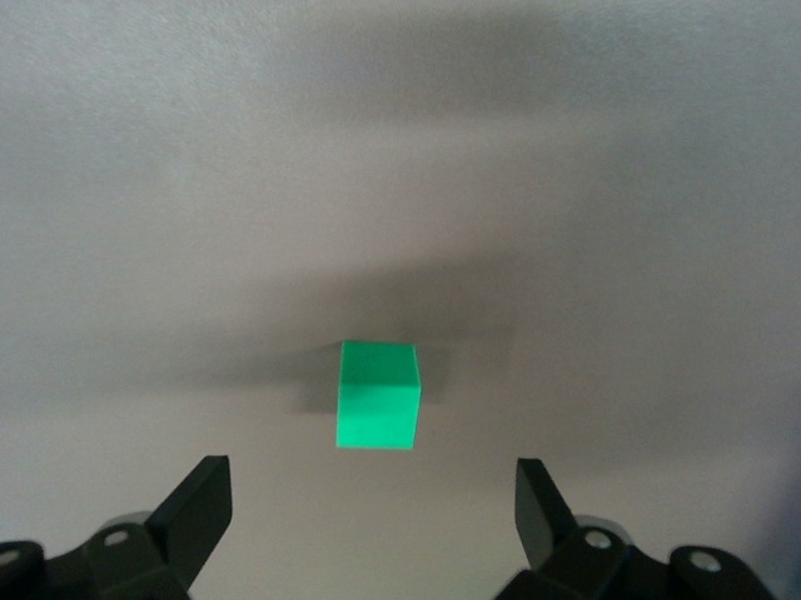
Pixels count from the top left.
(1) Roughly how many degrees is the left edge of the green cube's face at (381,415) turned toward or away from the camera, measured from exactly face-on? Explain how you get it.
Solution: Normal (right, down, forward): (0.10, 0.36, -0.93)
Result: 4 degrees toward the camera
